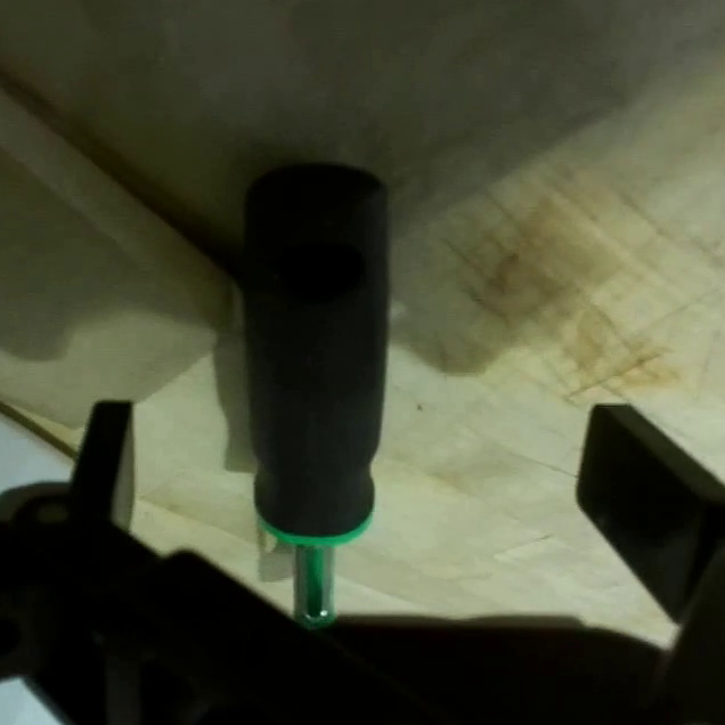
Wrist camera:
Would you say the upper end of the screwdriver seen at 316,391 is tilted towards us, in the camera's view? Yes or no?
Yes

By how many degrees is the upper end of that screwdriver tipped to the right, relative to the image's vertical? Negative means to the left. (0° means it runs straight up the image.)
-1

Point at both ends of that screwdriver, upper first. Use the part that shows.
312,164 and 320,627

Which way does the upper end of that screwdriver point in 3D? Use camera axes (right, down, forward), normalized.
(0.03, -0.64, -0.77)

